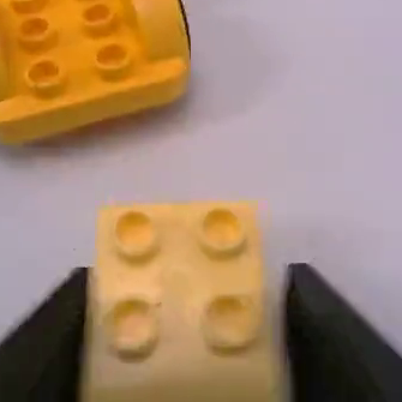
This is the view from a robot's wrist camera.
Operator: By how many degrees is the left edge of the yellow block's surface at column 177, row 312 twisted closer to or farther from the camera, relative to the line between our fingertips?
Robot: closer by 4 degrees
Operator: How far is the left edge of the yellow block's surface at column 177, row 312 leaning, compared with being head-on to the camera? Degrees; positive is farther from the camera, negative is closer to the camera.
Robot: -2
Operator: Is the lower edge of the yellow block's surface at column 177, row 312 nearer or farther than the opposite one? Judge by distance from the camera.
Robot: nearer
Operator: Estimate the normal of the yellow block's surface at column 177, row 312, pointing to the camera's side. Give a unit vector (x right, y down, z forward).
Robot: [0.07, -0.42, -0.90]
